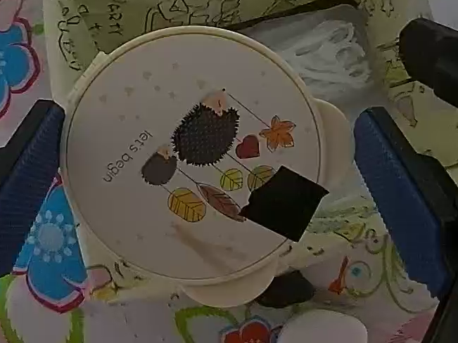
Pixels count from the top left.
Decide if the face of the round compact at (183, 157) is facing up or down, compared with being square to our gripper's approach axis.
up
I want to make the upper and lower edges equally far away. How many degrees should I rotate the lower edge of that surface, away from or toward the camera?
0 degrees
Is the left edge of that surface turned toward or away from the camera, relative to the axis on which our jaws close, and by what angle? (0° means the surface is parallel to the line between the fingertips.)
toward by 2 degrees
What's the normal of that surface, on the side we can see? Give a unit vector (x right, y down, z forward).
[0.09, 0.04, -1.00]
